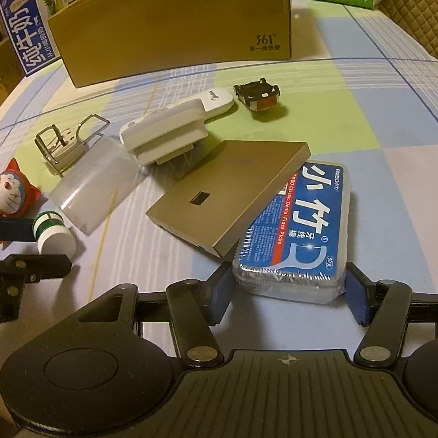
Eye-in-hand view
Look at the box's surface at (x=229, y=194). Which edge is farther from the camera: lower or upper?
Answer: Upper
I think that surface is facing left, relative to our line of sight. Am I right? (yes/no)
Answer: Yes
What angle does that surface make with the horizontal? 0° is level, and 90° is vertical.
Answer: 20 degrees
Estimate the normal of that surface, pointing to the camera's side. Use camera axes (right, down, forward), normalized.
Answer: (-0.47, -0.66, -0.59)
